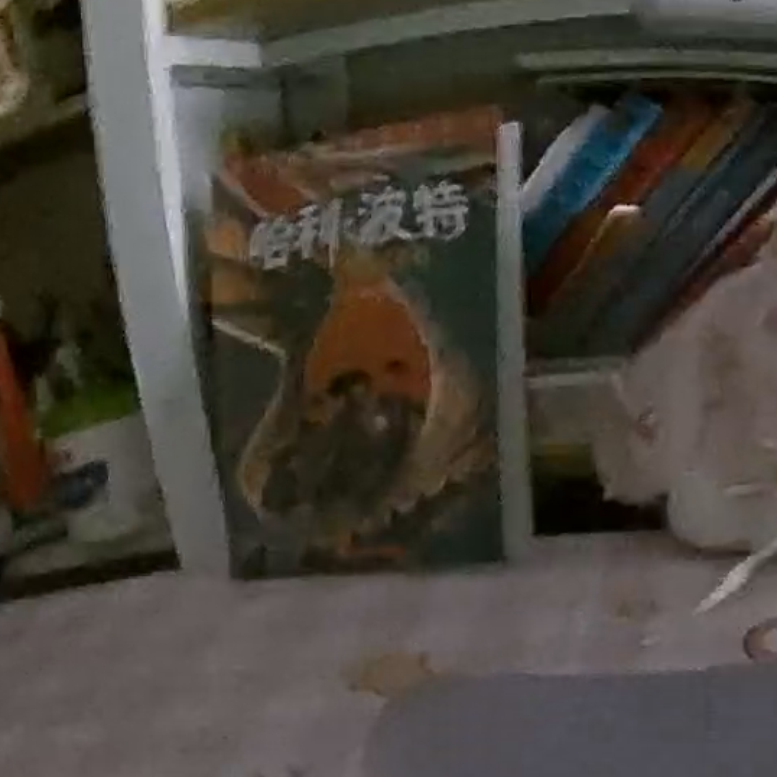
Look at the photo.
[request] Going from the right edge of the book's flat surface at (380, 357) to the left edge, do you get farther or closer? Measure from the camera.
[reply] farther
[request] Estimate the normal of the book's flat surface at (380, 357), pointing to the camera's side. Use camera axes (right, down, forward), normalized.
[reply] (-0.48, 0.02, -0.88)
